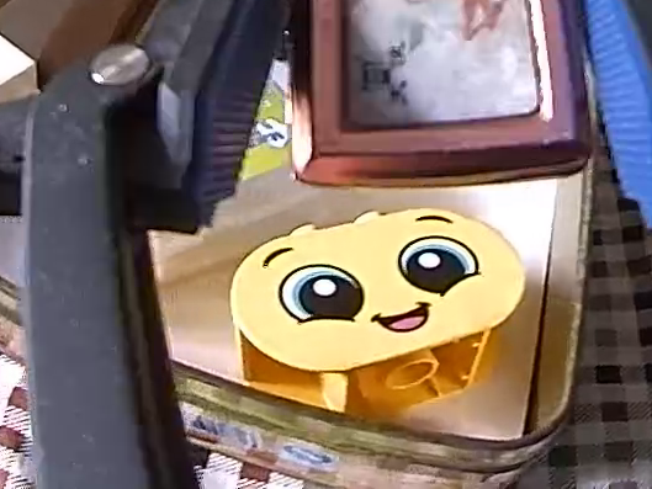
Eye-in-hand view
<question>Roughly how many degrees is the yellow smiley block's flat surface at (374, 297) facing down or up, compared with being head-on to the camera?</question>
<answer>up by 33 deg</answer>
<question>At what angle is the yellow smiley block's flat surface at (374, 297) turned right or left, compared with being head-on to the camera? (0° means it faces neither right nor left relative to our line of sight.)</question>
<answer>right by 7 deg</answer>
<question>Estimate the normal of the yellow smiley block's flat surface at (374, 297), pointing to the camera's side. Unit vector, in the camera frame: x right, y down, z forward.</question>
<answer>[0.06, -0.60, -0.80]</answer>
